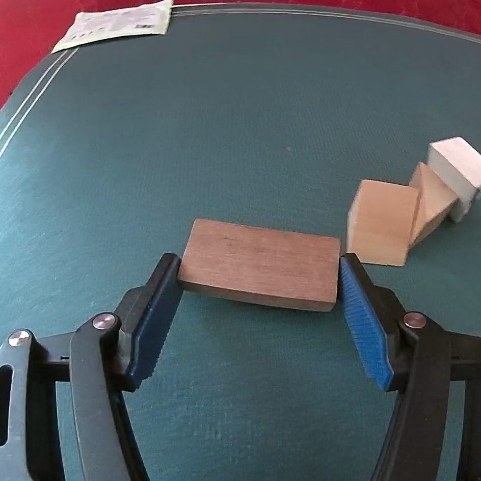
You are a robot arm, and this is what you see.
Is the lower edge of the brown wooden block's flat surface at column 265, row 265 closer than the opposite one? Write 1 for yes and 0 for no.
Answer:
1
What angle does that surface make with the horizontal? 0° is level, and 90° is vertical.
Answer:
4°
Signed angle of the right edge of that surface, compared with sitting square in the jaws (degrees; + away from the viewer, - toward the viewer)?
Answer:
-1
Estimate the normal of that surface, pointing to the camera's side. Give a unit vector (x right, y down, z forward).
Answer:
x=-0.06, y=-0.45, z=-0.89
